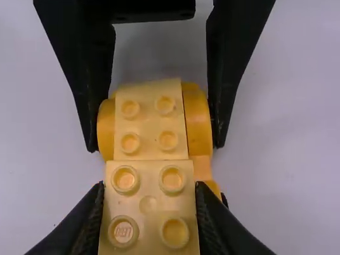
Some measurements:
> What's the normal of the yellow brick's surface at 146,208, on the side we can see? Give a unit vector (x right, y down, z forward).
x=0.00, y=-0.45, z=-0.89
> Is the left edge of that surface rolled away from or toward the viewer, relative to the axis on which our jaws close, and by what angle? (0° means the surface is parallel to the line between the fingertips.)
away from the viewer by 3 deg
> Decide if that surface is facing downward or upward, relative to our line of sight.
upward
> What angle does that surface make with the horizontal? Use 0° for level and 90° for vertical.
7 deg
